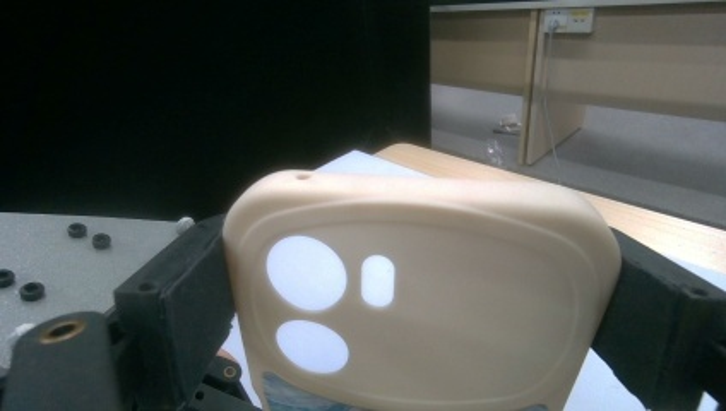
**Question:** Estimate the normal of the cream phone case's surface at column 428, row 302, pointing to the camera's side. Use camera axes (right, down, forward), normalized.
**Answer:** x=-0.14, y=0.32, z=-0.94

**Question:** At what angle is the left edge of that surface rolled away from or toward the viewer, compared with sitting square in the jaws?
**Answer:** 8° away

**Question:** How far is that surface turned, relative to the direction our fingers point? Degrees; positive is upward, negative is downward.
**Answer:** -2

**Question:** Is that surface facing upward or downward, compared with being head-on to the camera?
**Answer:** down

